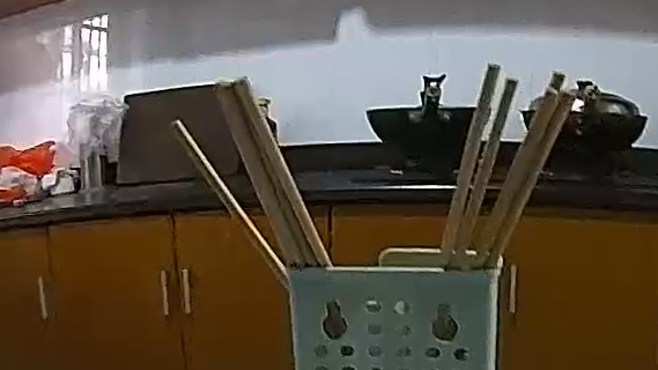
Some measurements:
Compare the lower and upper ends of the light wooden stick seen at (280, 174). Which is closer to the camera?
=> the upper end
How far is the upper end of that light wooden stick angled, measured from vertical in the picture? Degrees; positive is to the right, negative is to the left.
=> -23
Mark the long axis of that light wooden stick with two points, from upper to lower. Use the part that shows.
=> (240, 79) and (322, 269)
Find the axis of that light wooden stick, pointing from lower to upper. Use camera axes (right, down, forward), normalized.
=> x=-0.36, y=-0.86, z=-0.36
